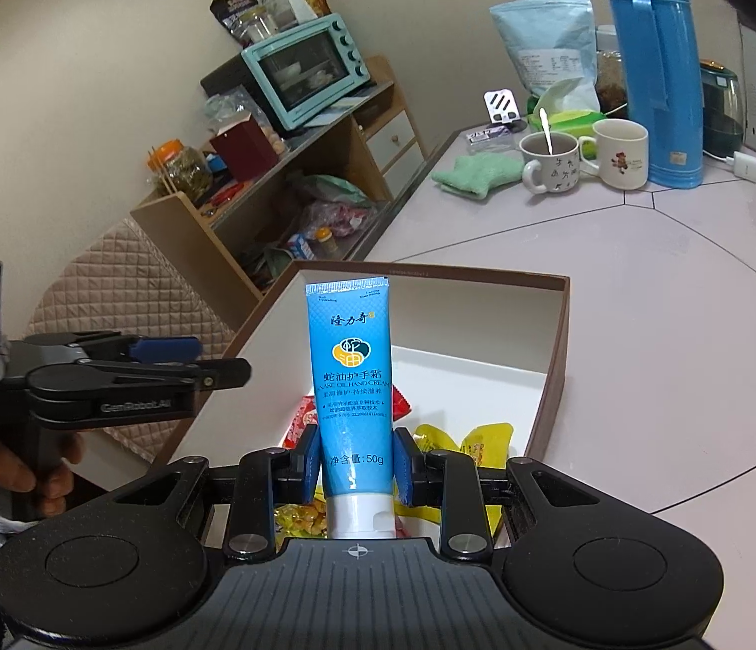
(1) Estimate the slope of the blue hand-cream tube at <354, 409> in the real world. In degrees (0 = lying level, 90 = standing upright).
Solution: 35°
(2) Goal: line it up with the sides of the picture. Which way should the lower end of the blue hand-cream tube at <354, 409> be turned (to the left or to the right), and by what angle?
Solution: turn it 4° to the left
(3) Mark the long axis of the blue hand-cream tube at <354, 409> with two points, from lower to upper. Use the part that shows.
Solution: <364, 539> and <345, 279>
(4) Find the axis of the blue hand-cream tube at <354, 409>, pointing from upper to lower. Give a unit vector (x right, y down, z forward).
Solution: [0.07, 0.99, -0.12]
